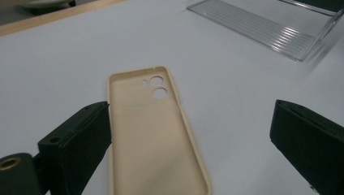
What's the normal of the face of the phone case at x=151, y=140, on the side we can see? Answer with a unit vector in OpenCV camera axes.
(0.02, -0.65, -0.76)
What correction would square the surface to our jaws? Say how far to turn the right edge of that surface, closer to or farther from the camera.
turn it 1° closer to the camera
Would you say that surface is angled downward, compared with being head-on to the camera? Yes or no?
no
